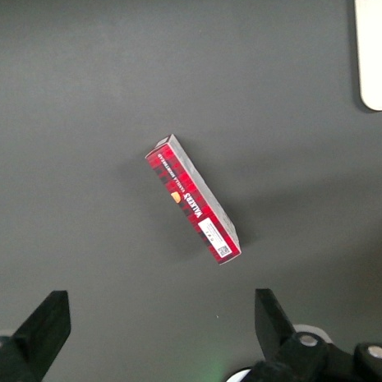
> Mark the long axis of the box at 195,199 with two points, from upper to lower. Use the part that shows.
158,142 and 233,257
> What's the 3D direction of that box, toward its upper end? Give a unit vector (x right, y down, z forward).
x=-0.53, y=-0.80, z=-0.27
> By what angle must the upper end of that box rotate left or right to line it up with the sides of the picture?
turn it 33 degrees right
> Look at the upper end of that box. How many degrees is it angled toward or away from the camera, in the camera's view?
18 degrees toward
